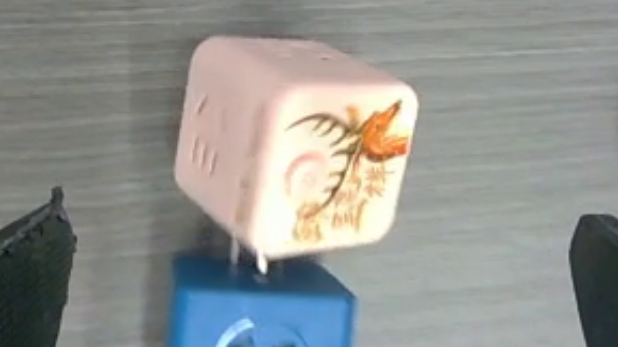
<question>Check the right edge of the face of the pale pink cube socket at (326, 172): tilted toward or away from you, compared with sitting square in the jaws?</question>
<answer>away from me</answer>
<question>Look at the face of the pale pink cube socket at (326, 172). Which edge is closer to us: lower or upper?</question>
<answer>the upper edge</answer>
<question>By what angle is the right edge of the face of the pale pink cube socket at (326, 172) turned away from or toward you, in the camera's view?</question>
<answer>away from me by 23 degrees</answer>
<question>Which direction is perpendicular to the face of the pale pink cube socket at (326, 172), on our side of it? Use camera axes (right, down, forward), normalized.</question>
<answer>[0.36, 0.30, -0.88]</answer>
